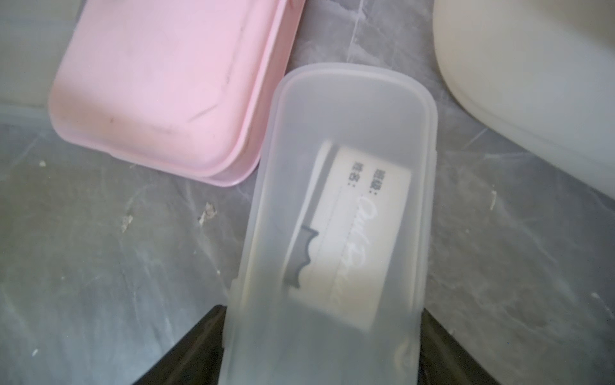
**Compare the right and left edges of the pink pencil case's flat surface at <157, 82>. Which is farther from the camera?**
the left edge

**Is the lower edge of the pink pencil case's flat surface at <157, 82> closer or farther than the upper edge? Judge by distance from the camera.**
closer

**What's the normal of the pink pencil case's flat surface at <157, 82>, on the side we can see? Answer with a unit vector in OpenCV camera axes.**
[-0.07, -0.12, -0.99]

